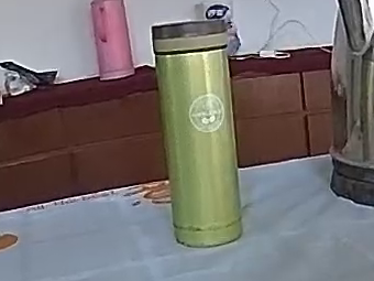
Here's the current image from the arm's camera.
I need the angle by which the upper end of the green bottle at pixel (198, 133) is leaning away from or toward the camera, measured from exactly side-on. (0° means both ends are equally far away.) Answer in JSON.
{"direction": "toward", "degrees": 9}
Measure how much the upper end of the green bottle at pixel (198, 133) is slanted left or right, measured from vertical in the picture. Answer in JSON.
{"direction": "left", "degrees": 5}
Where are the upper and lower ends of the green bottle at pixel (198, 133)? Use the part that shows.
(187, 20) and (209, 246)
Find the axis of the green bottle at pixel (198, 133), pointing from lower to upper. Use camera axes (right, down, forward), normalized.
(-0.10, -0.98, -0.16)
